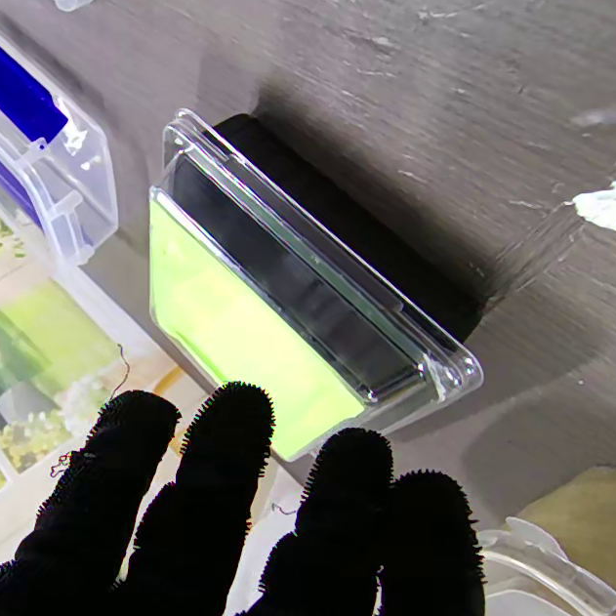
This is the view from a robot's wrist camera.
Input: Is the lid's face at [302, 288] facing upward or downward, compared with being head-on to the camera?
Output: downward
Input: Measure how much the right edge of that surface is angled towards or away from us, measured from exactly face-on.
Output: 20° towards us
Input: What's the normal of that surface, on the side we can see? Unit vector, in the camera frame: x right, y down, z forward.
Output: (-0.33, 0.17, -0.93)
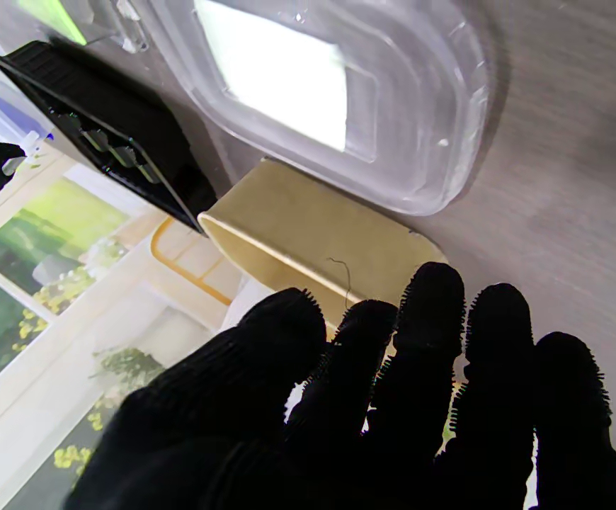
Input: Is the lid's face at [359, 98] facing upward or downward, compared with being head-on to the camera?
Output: downward
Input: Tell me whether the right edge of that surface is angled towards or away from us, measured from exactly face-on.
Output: towards us
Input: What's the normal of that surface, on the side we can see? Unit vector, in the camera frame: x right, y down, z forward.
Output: (-0.54, 0.79, -0.28)
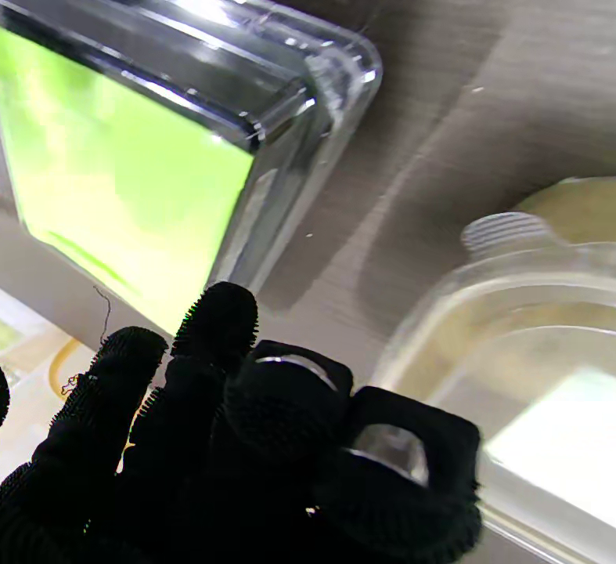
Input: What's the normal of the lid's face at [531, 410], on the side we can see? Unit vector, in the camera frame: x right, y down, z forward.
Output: (-0.39, 0.56, -0.73)
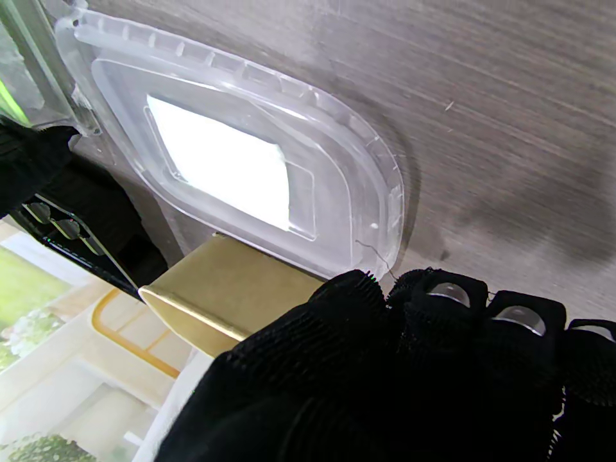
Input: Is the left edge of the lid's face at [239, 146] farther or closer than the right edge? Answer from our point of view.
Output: farther
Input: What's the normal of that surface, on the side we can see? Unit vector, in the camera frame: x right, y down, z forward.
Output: (-0.53, 0.70, -0.47)
